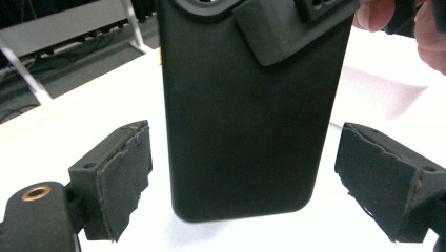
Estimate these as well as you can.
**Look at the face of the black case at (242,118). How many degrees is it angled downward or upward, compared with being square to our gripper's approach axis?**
2° downward

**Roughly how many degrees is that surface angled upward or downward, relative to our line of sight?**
18° downward

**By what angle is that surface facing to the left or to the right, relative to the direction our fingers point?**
5° to the right

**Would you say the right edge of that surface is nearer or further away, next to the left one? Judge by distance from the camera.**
Further away

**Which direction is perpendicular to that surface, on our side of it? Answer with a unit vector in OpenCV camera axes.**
(0.09, 0.33, -0.94)

